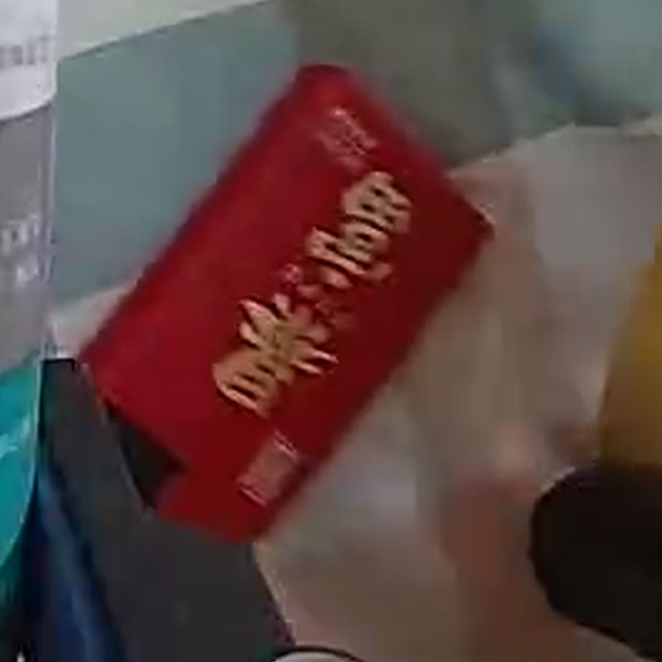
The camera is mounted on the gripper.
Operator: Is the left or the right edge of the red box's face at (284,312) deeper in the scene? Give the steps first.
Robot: Normal (right, down, forward): x=0.50, y=0.19, z=-0.84
Result: Right.
